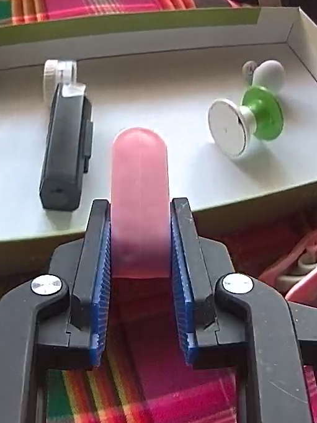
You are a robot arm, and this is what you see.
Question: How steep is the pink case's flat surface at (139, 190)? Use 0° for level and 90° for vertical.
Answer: 14 deg.

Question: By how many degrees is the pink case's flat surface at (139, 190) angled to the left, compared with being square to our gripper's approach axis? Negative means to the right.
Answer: -8

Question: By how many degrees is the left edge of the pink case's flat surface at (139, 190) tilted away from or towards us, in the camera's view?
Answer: Towards by 7 deg.

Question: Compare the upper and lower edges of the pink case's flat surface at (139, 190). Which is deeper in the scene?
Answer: Upper.

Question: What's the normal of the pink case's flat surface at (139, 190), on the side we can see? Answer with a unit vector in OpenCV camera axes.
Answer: (0.16, -0.26, -0.95)

